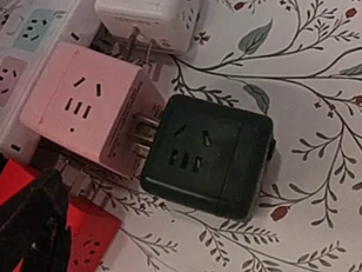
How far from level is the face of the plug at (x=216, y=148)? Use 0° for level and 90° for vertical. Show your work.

Normal (right, down, forward): x=-0.20, y=-0.26, z=-0.95
Up: x=-0.20, y=-0.26, z=-0.95
Result: 0 deg

